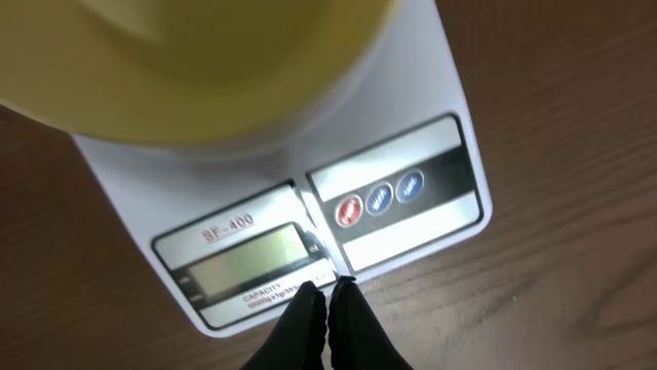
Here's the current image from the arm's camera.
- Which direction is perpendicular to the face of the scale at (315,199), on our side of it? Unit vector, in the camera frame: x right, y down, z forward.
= x=0.09, y=0.30, z=-0.95
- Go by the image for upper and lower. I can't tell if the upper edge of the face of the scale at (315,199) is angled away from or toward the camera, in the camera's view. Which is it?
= toward
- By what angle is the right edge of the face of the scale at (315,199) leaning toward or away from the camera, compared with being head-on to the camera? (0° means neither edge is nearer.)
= away by 4°
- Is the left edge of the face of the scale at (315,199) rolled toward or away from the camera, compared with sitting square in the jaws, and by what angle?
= toward by 6°
